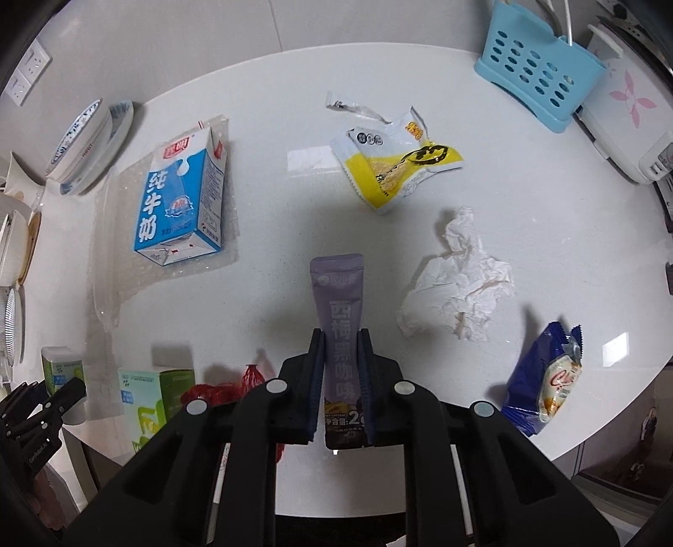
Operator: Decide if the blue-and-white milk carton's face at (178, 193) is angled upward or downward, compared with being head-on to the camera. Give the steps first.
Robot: Normal (right, down, forward): [-0.06, -0.27, -0.96]
Result: Upward.
